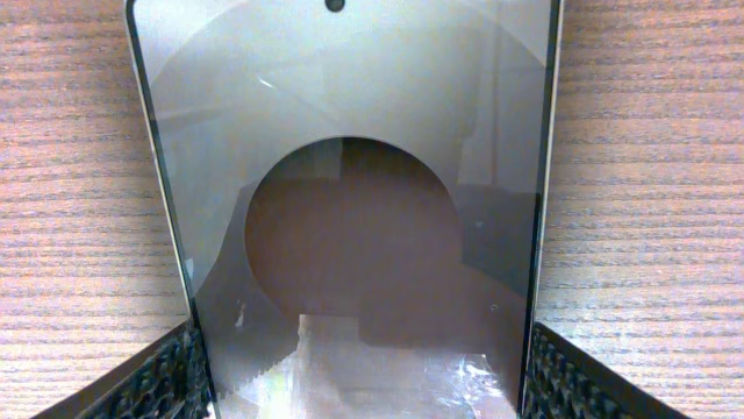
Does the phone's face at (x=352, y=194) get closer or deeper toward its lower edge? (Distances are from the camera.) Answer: Deeper.
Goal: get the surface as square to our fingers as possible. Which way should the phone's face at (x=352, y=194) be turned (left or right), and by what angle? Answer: Turn it 1 deg right.
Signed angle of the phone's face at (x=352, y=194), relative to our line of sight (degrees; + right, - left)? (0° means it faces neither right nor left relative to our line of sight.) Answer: -4
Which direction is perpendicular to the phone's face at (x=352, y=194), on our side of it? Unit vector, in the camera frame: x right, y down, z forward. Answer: [-0.02, 0.28, -0.96]
